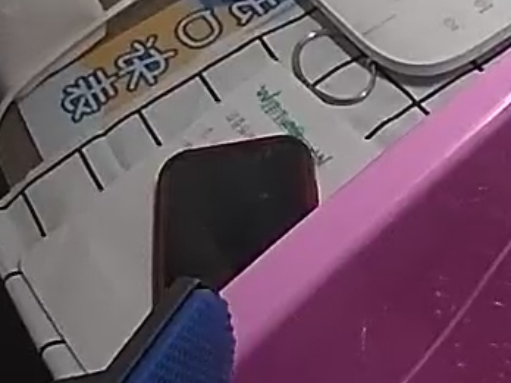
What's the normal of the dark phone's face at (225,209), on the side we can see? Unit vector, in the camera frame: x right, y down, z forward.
[-0.25, -0.54, -0.80]
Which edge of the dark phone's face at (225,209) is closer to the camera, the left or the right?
Right
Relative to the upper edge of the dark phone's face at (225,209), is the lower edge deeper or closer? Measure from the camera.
Closer
